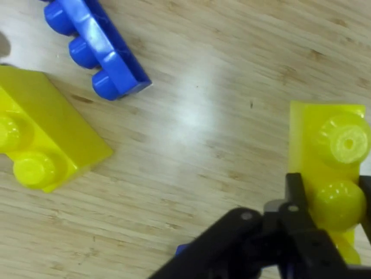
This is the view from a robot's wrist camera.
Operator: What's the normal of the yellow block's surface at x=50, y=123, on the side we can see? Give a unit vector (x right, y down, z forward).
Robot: x=0.78, y=-0.61, z=-0.15
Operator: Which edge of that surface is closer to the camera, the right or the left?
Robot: The left edge.
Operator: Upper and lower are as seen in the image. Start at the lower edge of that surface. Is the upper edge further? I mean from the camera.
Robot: Yes.
